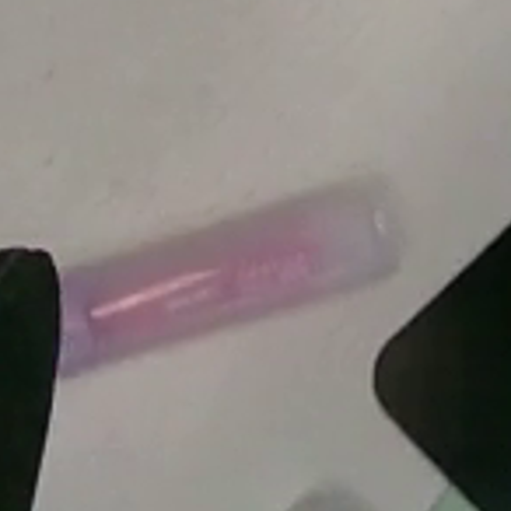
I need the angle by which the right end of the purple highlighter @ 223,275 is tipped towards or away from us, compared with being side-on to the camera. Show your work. Ends: right 394,222; left 48,330
Axis, left to right (right, down, forward): (0.95, -0.30, -0.07)
Result: Towards us by 6°
